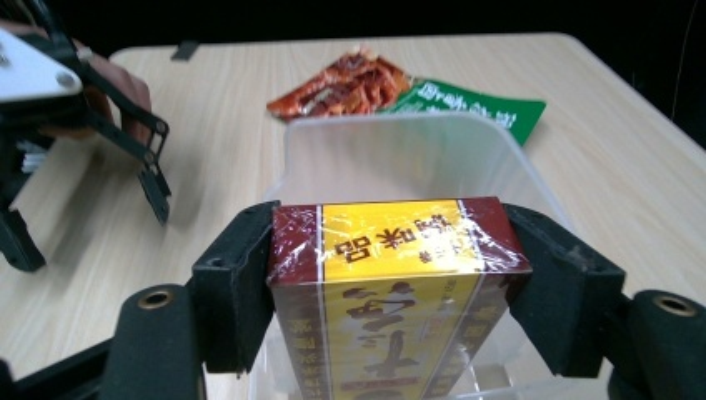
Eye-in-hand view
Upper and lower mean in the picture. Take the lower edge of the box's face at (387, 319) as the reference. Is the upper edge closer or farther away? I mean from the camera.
closer

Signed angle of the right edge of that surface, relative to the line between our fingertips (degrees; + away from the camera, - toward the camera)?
5

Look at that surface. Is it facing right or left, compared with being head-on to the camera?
right

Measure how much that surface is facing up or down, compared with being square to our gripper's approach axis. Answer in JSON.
{"direction": "down", "degrees": 25}

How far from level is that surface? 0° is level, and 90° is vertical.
85°

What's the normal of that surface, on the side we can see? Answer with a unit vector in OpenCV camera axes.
(0.09, 0.68, -0.73)

